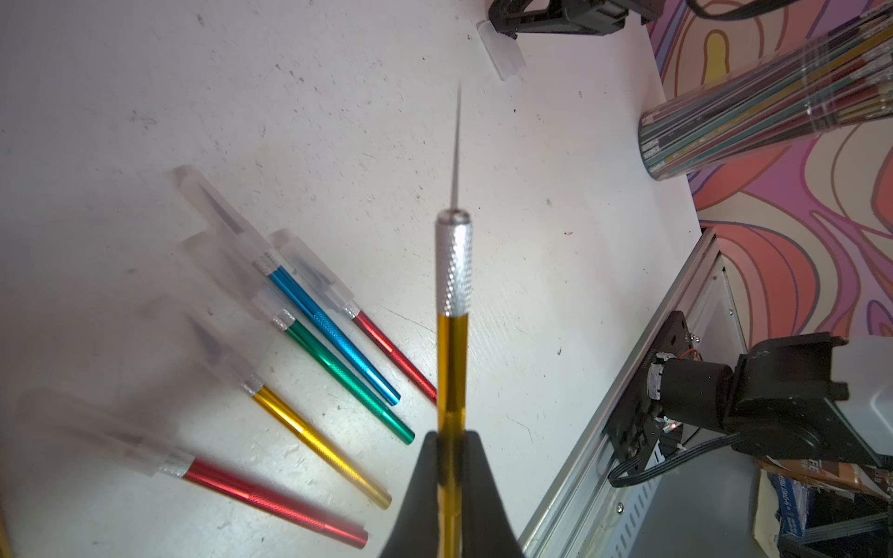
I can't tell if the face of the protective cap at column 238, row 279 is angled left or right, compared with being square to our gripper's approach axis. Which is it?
Right
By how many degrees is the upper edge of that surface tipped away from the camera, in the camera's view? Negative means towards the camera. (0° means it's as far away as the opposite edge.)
0
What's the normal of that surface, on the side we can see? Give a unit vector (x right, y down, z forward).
(0.45, 0.00, -0.89)
